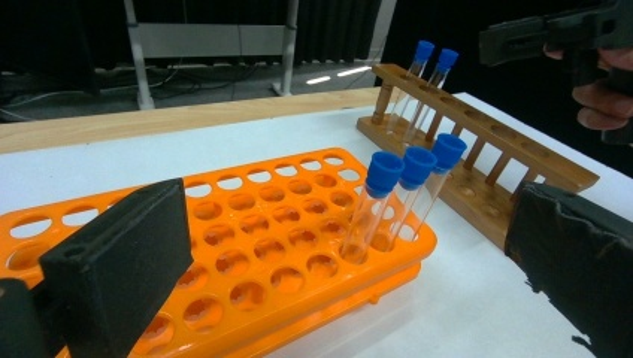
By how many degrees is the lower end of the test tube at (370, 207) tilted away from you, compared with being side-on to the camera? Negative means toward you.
42
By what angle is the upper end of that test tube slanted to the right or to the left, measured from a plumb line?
1° right
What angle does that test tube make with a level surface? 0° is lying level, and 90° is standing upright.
89°
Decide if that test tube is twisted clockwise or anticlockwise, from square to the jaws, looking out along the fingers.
Clockwise
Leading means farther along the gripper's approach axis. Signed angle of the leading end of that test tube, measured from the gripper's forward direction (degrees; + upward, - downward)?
-69
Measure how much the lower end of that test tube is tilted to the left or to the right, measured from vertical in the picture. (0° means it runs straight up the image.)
20° left
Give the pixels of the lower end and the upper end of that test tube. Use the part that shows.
(349, 262) and (390, 152)
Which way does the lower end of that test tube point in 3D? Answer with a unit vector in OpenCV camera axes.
x=-0.16, y=0.77, z=0.61
